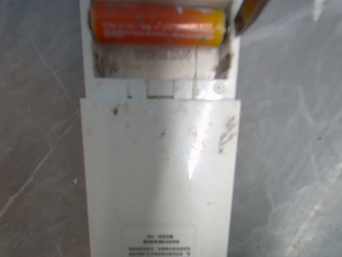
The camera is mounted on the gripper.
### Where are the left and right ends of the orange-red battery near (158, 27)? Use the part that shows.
(90, 27) and (226, 28)

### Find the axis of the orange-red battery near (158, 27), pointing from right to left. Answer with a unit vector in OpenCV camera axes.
(-1.00, 0.00, -0.08)

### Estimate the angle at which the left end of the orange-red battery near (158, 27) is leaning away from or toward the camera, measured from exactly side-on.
1 deg toward

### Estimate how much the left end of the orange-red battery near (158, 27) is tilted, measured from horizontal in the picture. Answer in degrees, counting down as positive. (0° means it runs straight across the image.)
0

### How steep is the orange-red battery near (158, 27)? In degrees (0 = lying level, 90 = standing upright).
20 deg

